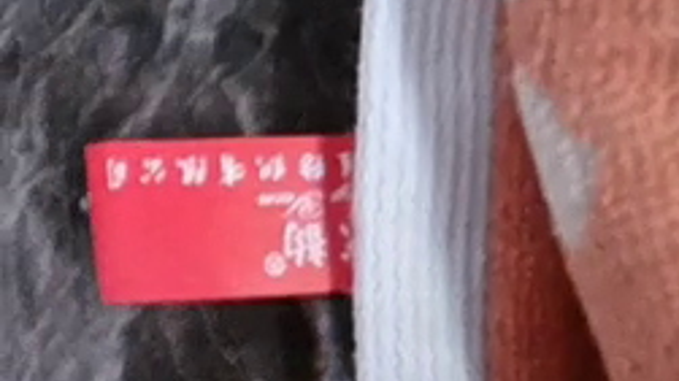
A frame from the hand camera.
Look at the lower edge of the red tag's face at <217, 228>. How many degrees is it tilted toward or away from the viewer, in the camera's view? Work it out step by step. Normal (right, down, forward): (-0.06, 0.08, -1.00)
Result: 7 degrees away
